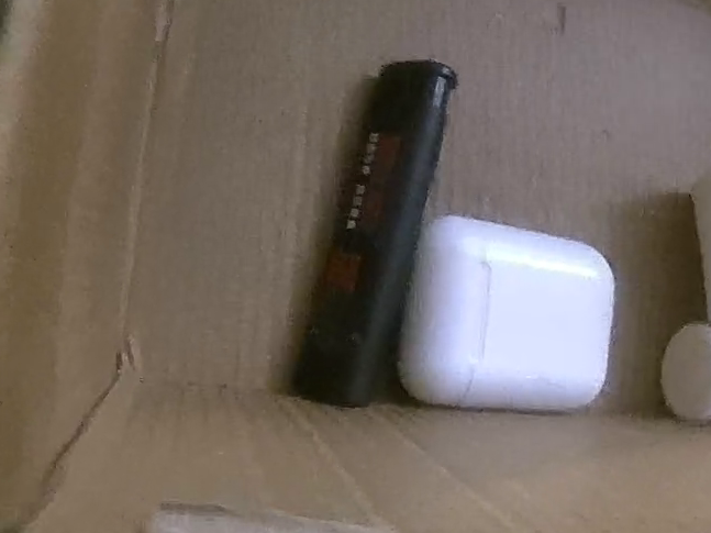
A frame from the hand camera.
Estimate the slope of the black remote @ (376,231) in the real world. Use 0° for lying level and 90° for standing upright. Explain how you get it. Ends: upper (414,56); lower (336,407)
Axis, lower to upper (right, down, forward): [0.22, -0.97, 0.13]
Up: [0.25, -0.36, -0.90]
Result: 16 degrees
